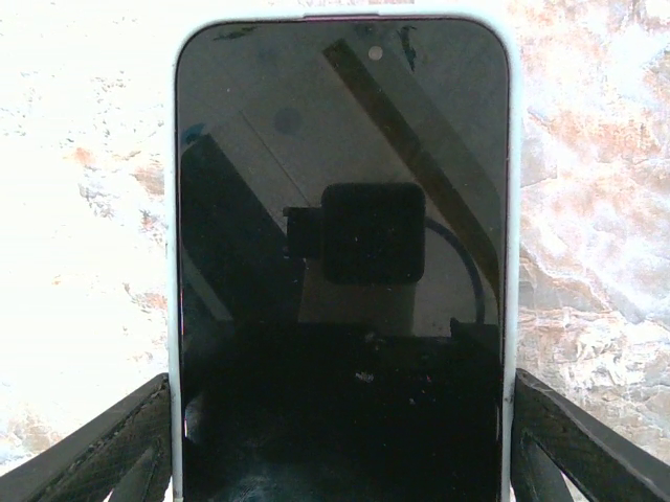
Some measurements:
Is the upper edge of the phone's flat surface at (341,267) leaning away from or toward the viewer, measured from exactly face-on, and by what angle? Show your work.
Normal (right, down, forward): (-0.03, 0.02, -1.00)
Result: Toward the viewer by 4°
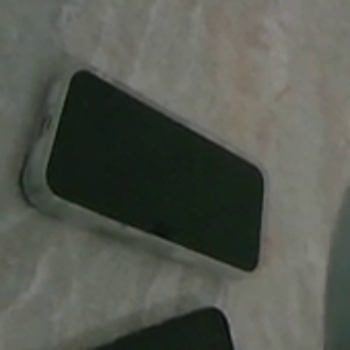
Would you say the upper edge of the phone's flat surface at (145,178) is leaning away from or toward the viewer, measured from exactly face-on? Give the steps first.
Normal (right, down, forward): (0.75, -0.24, -0.62)
Result: Away from the viewer
